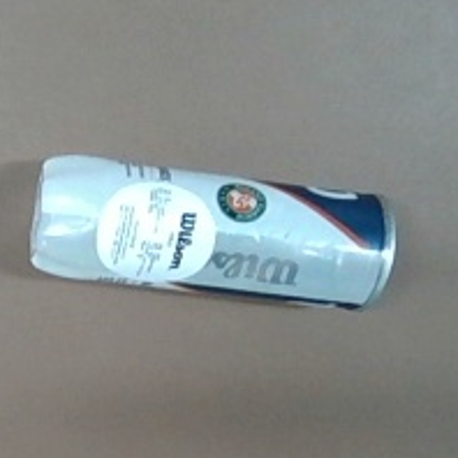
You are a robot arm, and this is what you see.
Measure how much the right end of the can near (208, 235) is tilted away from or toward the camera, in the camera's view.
Away by 14°
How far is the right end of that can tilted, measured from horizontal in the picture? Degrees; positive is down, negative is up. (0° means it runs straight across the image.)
8
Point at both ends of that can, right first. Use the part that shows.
(393, 261) and (36, 211)
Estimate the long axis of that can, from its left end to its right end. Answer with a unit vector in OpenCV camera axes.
(0.96, 0.15, 0.25)
